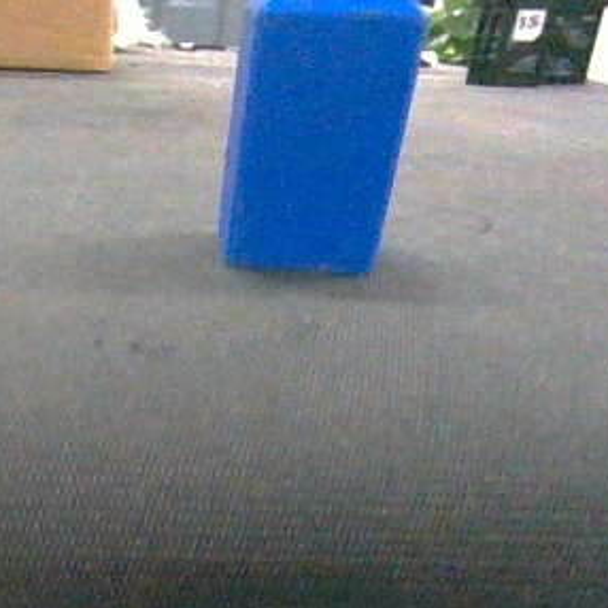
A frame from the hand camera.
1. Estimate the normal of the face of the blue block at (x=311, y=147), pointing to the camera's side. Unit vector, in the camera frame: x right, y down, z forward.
x=0.14, y=0.35, z=-0.93
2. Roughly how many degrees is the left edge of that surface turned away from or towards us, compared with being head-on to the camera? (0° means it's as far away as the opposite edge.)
9 degrees towards
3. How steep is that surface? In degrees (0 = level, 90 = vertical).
87 degrees
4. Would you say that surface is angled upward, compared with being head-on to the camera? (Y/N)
N
